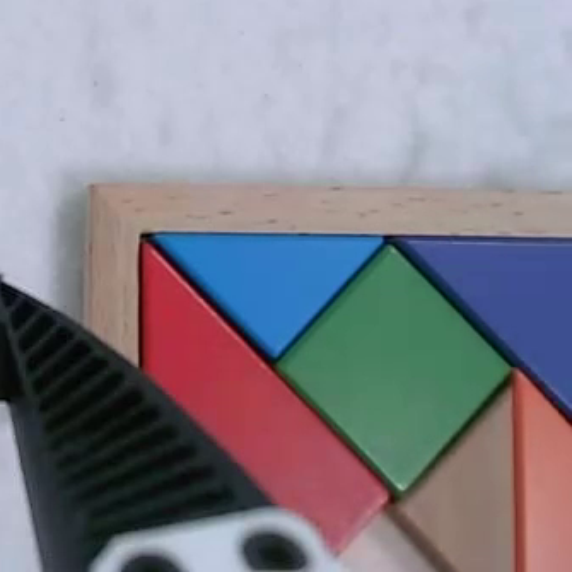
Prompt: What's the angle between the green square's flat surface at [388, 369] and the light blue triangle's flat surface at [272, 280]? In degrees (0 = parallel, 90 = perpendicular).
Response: 2°

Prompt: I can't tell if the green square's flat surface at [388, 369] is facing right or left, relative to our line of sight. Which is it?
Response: right

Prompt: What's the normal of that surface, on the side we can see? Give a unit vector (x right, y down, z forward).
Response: x=0.38, y=0.02, z=-0.93

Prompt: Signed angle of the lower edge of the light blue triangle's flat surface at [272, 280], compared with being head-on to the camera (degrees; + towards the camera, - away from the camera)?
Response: 1

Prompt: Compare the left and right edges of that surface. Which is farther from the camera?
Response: the right edge

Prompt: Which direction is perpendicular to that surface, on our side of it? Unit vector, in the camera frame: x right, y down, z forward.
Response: x=0.38, y=-0.01, z=-0.92

